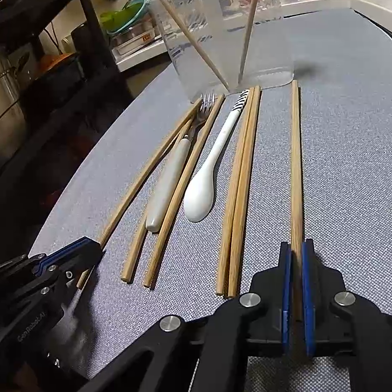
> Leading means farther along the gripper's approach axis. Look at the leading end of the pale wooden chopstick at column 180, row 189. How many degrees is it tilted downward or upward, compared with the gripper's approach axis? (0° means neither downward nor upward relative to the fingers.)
Up by 31°
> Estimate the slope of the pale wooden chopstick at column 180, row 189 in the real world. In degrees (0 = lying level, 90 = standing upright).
1°
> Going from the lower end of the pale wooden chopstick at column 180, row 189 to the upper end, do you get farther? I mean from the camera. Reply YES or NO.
YES
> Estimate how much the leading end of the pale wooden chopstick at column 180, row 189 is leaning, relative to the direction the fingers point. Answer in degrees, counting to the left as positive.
0
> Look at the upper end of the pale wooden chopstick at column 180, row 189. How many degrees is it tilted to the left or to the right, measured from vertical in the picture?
Right by 21°
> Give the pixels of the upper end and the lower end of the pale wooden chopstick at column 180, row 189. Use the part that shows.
column 223, row 95 and column 148, row 287
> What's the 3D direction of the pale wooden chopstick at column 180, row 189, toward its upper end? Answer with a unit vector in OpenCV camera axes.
x=0.25, y=-0.74, z=0.63
